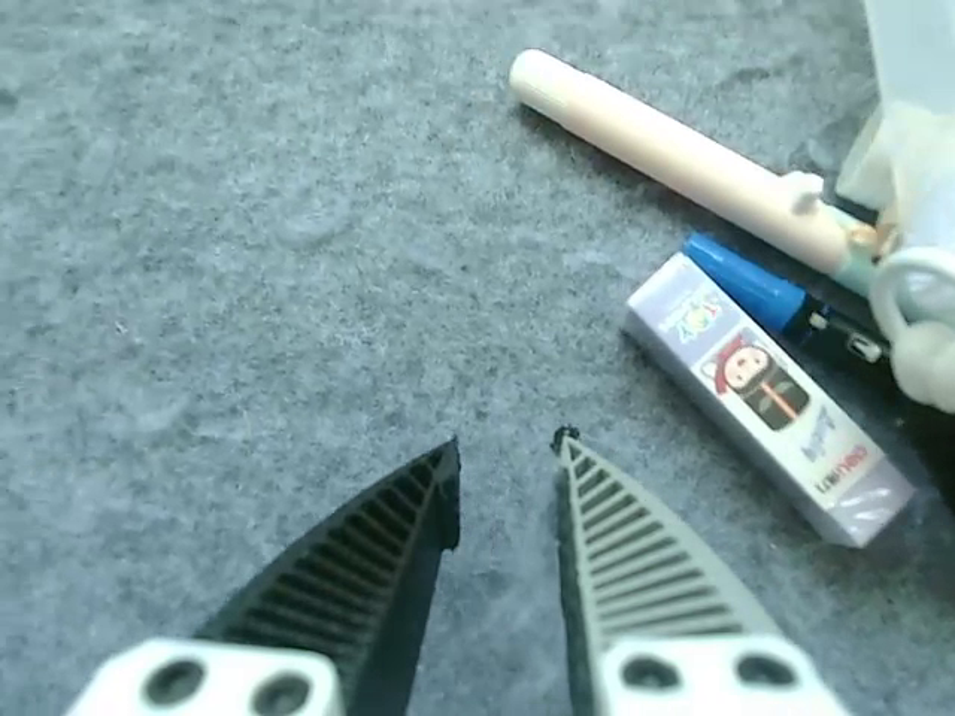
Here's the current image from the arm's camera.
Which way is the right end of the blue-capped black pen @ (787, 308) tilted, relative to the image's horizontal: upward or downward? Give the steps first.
Ends: right (900, 383); left (685, 242)
Result: down

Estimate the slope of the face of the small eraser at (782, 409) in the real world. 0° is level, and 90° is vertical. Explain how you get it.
Normal (right, down, forward): x=-0.06, y=-0.20, z=-0.98
Up: x=-0.09, y=-0.18, z=-0.98
Result: 2 degrees

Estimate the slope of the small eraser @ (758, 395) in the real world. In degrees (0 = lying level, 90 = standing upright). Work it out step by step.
Ends: upper (647, 279); lower (887, 528)
Axis, lower to upper (right, down, forward): x=-0.64, y=-0.74, z=0.20
Up: x=-0.09, y=-0.18, z=-0.98
Result: 0 degrees

